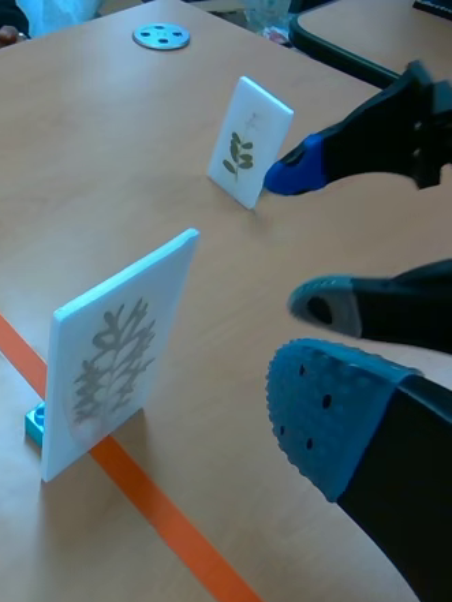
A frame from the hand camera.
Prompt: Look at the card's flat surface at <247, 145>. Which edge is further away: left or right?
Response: The left edge

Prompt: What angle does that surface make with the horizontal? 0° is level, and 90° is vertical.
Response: 80°

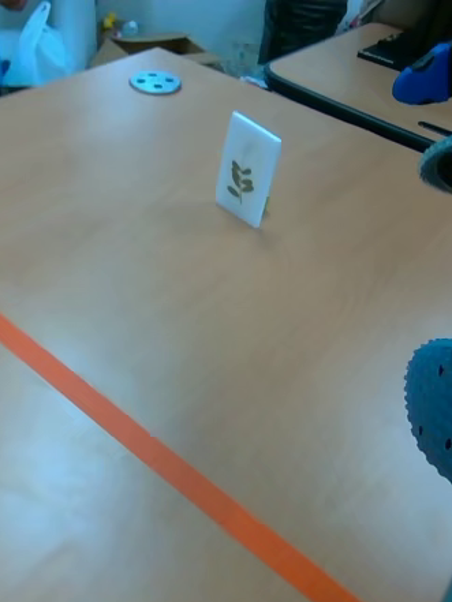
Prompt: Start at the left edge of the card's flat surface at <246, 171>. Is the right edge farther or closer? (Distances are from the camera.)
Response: Closer

